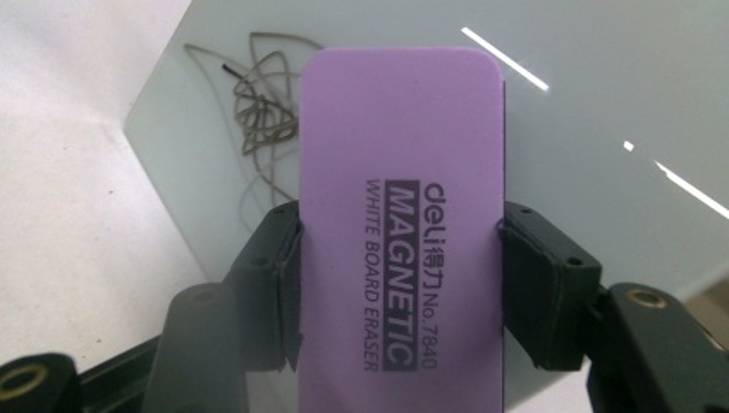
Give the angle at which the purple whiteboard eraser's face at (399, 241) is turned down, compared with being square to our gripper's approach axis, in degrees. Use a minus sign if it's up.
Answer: -20
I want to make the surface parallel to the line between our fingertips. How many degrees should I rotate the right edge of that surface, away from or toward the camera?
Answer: turn it 4° away from the camera
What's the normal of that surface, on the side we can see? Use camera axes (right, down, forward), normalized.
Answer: (-0.06, -0.03, -1.00)
